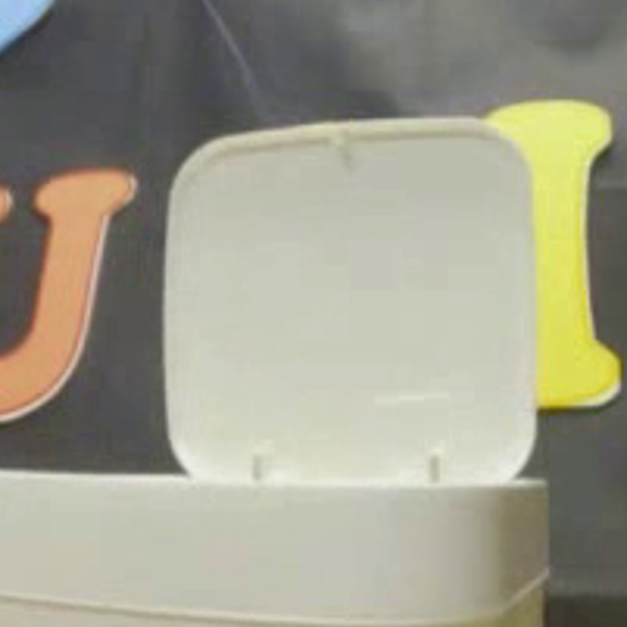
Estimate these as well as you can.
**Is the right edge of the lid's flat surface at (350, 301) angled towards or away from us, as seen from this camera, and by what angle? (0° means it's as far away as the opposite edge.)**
17 degrees towards

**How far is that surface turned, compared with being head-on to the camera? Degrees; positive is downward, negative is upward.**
-9

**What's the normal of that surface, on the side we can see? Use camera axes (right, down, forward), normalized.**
[-0.33, -0.13, -0.94]

